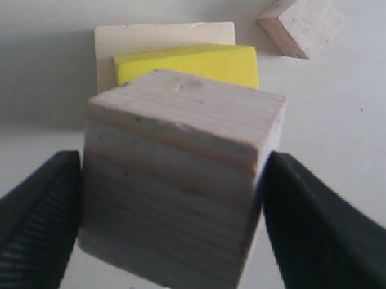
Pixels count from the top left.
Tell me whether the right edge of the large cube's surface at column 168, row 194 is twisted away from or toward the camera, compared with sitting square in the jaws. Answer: toward
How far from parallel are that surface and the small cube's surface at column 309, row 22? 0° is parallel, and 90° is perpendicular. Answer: 29 degrees
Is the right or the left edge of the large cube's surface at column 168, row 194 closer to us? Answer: right
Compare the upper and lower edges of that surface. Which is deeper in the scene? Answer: lower
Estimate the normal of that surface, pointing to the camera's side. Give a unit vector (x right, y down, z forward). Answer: x=-0.29, y=0.36, z=-0.89
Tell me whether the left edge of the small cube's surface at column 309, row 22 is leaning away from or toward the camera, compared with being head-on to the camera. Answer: toward
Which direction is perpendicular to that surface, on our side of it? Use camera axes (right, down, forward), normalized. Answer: x=0.20, y=0.26, z=-0.95
